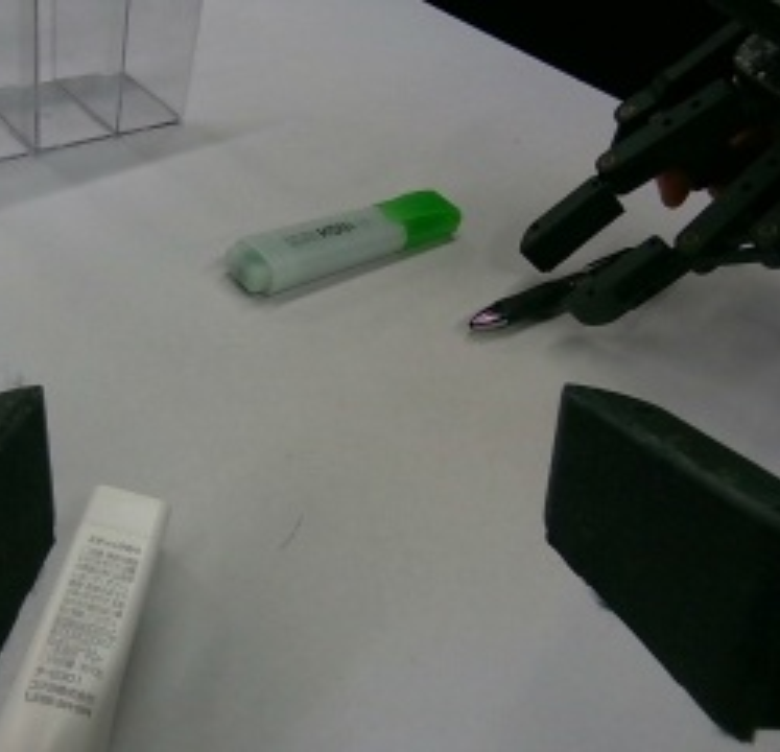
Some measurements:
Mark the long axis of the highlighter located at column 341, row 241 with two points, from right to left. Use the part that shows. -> column 458, row 207 and column 230, row 274
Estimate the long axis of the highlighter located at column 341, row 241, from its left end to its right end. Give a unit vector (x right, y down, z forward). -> [0.65, -0.31, 0.69]
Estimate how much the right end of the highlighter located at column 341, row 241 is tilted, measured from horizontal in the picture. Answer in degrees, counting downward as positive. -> -16
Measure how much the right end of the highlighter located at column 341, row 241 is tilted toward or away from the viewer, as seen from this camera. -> Away by 45 deg
